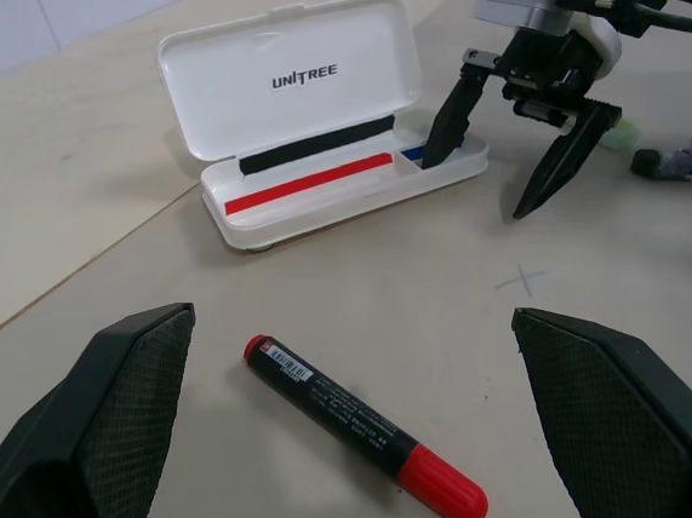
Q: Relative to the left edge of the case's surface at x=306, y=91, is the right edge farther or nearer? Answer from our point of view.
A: Farther
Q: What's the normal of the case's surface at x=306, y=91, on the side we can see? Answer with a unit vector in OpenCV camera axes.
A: (0.37, 0.29, -0.88)
